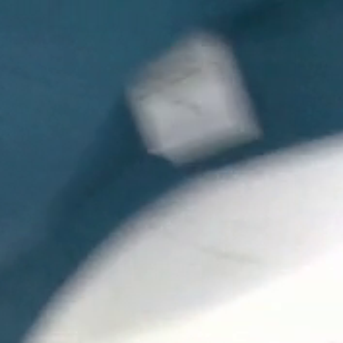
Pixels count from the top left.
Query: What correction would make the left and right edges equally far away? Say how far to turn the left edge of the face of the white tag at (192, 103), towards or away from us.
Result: Turn it 27° away from us.
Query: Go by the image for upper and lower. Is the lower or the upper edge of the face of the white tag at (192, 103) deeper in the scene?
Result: Lower.
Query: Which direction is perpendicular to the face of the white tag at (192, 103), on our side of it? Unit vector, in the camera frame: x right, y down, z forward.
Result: x=0.39, y=0.49, z=-0.78
